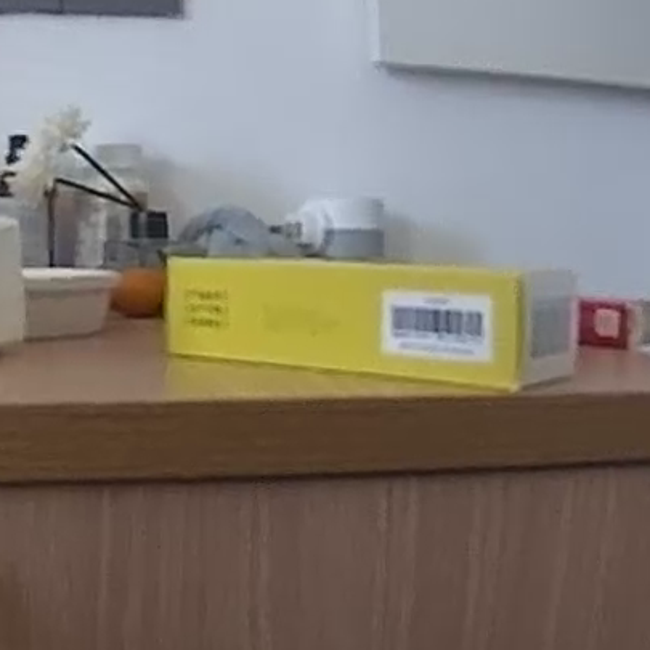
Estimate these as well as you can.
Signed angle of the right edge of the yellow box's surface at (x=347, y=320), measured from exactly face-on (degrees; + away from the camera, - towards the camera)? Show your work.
Normal (right, down, forward): (-0.56, 0.02, -0.83)
Result: -33
